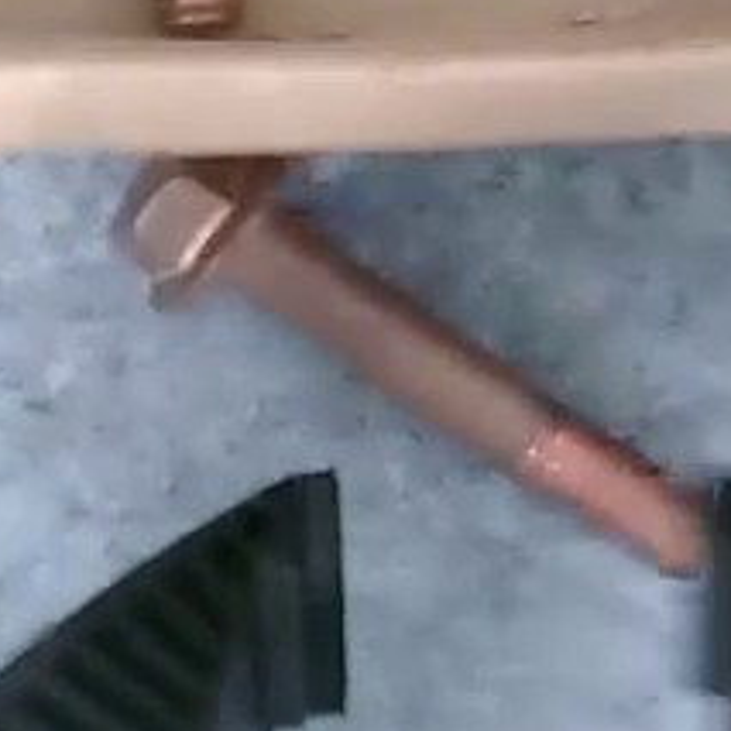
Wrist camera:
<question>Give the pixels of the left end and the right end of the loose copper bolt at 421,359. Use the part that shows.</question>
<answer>141,168 and 706,554</answer>
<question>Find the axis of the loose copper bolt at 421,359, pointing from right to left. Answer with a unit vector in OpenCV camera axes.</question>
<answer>[-0.78, -0.52, -0.35]</answer>
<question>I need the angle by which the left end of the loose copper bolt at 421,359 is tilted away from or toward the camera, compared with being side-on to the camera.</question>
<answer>Toward by 23 deg.</answer>
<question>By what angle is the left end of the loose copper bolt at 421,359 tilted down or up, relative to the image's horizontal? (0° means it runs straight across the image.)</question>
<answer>Up by 34 deg.</answer>
